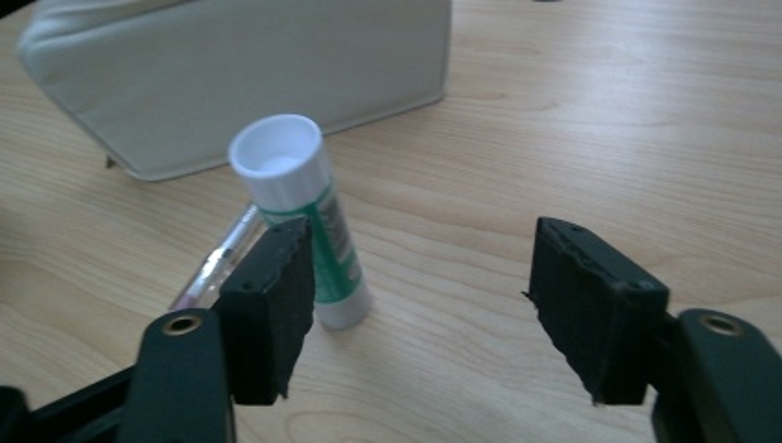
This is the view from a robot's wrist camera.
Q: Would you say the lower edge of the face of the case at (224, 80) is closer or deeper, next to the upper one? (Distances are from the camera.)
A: Deeper.
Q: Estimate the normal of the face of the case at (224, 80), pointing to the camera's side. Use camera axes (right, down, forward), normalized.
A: [0.29, 0.82, -0.49]
